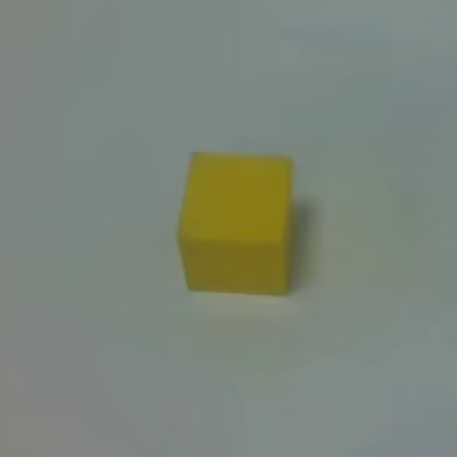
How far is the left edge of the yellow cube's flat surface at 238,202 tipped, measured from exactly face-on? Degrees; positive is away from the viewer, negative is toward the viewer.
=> 3
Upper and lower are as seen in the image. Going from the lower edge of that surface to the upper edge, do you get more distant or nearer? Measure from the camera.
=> More distant.
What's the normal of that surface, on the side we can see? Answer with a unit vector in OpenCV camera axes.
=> (-0.05, -0.52, -0.85)
